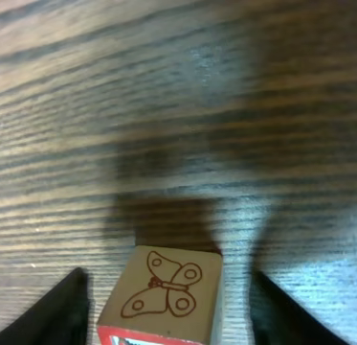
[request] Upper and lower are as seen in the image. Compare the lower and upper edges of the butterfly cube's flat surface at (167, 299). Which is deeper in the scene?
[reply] the upper edge
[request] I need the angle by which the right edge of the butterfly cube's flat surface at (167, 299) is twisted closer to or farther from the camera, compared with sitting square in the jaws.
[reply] 4° closer to the camera
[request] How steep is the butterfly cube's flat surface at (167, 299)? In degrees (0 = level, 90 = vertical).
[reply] 90°
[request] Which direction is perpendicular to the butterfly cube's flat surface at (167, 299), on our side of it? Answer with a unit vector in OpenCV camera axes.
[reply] (-0.06, -0.87, -0.49)
